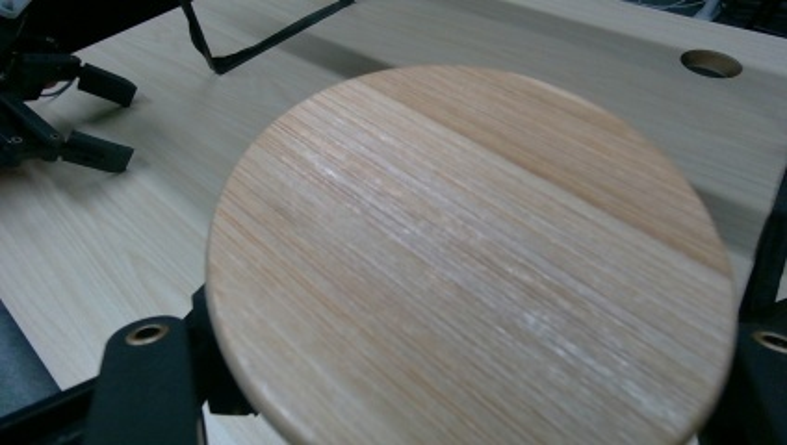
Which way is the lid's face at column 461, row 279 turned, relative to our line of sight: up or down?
Up.
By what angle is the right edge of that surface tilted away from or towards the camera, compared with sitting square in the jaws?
1 degree towards the camera.
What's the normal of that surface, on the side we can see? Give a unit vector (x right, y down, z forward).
[-0.01, -0.55, -0.83]
